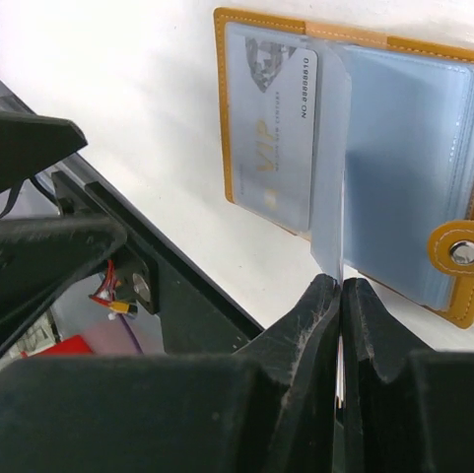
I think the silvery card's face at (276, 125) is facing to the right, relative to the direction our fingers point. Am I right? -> no
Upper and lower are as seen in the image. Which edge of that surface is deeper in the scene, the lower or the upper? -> lower
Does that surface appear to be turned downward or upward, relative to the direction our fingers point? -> up
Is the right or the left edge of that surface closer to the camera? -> right
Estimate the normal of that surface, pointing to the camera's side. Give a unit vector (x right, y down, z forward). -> [-0.79, 0.35, -0.51]
